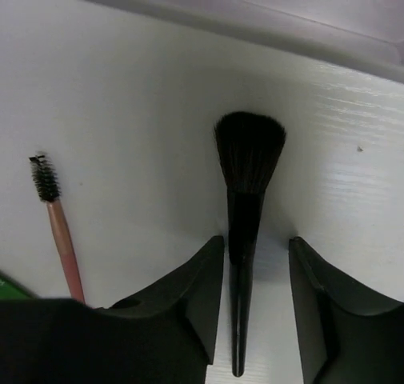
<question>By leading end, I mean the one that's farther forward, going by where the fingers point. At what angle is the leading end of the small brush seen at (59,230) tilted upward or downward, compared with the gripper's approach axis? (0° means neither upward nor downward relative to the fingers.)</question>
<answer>up by 74°</answer>
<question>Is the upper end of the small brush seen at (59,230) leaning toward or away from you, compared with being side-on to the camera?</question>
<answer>toward</answer>
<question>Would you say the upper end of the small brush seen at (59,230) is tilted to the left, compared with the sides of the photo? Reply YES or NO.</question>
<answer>YES</answer>
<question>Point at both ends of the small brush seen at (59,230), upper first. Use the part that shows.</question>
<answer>(38,153) and (79,304)</answer>
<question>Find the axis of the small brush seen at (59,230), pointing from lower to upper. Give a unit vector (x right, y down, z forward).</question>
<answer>[0.04, -0.84, -0.55]</answer>
